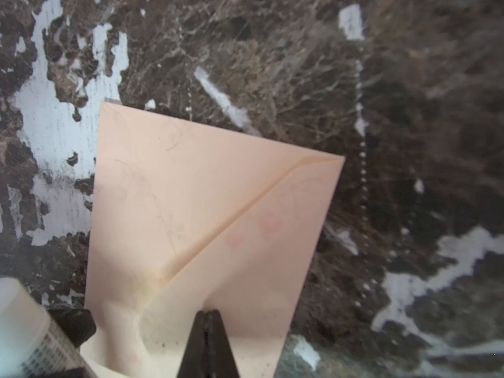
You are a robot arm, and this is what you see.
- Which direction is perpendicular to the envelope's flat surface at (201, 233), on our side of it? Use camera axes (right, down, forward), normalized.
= [-0.17, 0.18, -0.97]
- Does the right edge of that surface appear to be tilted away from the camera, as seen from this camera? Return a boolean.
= False
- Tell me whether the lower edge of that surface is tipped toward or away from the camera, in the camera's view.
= Away
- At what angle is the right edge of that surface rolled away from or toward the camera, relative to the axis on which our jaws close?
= 22 degrees toward
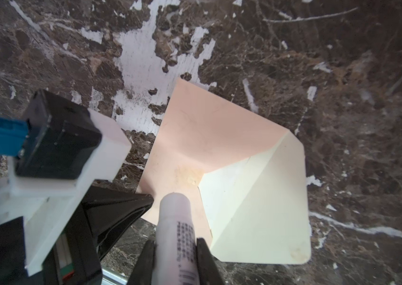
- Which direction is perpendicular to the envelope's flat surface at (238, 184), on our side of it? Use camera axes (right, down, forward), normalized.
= [0.00, 0.26, -0.96]
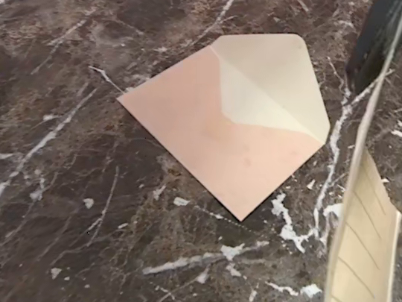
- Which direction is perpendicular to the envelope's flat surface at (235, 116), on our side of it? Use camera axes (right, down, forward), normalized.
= [0.05, -0.61, -0.79]
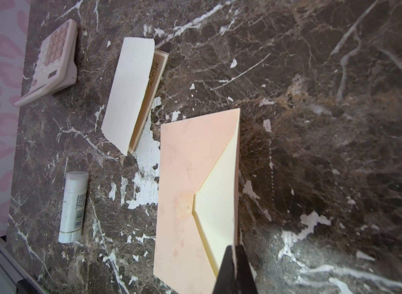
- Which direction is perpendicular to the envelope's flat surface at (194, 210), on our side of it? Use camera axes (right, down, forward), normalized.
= [-0.71, -0.10, -0.69]
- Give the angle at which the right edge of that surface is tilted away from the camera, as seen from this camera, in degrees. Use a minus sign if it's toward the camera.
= -48
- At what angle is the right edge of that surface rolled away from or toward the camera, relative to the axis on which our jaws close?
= 35 degrees toward
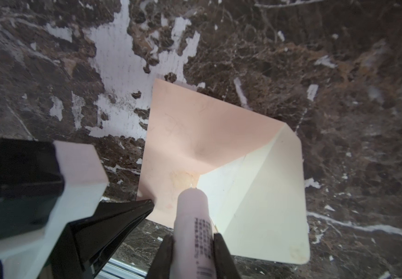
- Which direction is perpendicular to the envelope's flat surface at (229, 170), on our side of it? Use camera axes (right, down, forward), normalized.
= [-0.09, 0.39, -0.92]
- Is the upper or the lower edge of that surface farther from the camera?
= Lower
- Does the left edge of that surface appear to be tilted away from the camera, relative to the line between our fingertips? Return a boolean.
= True
